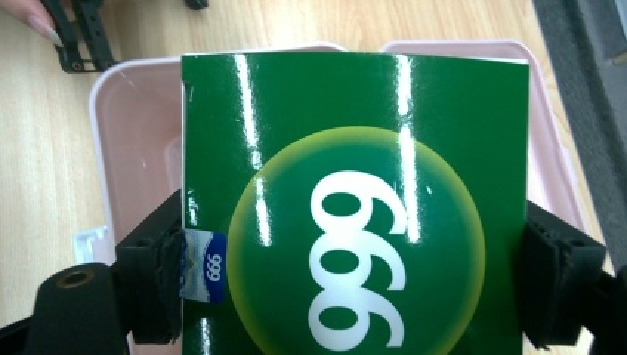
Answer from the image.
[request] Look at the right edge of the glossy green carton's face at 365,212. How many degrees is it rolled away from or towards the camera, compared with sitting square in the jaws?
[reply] away from the camera by 1°
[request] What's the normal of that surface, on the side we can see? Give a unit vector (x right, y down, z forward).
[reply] (0.02, 0.04, -1.00)
